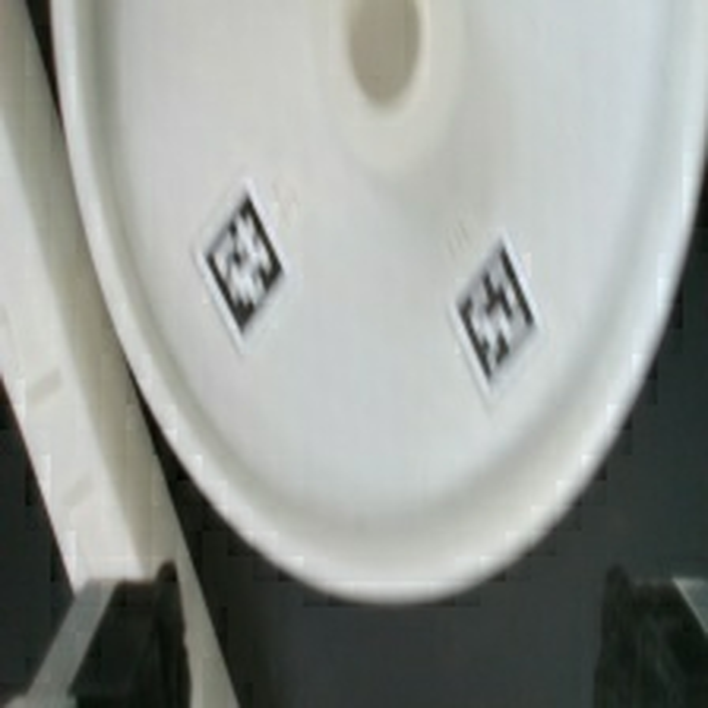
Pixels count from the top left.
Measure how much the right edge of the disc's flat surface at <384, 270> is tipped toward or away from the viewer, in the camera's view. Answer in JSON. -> {"direction": "away", "degrees": 3}
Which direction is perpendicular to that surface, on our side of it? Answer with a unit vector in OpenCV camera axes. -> [0.00, 0.21, -0.98]
